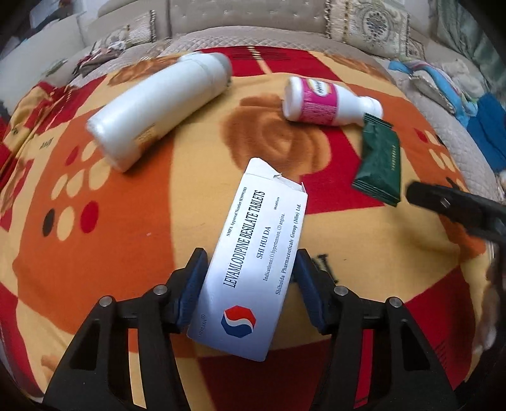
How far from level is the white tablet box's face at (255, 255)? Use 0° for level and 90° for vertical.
4°.
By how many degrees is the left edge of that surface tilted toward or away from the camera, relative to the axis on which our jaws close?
3° toward the camera.
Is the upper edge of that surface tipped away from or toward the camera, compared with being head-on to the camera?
Away from the camera.
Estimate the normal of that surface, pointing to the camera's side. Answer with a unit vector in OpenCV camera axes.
x=0.08, y=-0.44, z=-0.89
